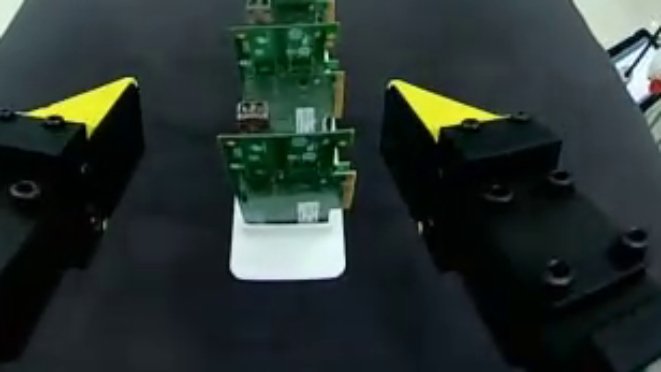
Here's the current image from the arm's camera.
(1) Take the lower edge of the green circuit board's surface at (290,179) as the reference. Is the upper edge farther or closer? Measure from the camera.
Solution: Closer
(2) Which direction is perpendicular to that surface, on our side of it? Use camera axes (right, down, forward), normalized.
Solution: [0.10, 0.89, -0.45]
